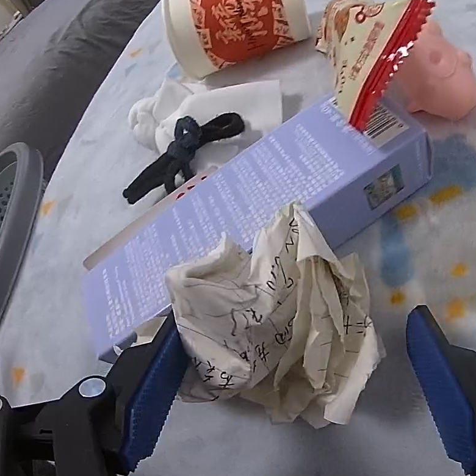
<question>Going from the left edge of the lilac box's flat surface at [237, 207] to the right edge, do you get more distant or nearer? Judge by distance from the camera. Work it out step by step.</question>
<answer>Normal (right, down, forward): x=-0.48, y=-0.43, z=-0.76
Result: Nearer.</answer>
